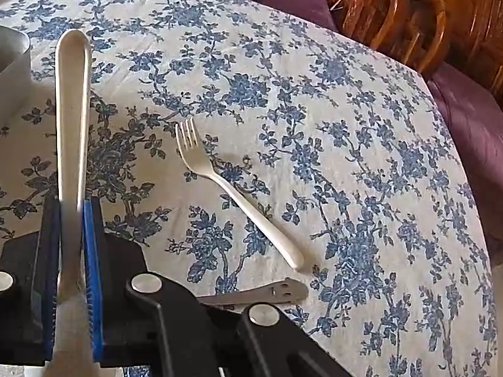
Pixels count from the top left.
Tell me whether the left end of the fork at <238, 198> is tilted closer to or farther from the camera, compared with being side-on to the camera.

Farther

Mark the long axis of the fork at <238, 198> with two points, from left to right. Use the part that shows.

<169, 131> and <304, 266>

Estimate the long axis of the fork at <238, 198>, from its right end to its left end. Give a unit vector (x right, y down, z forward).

x=-0.70, y=-0.65, z=0.28

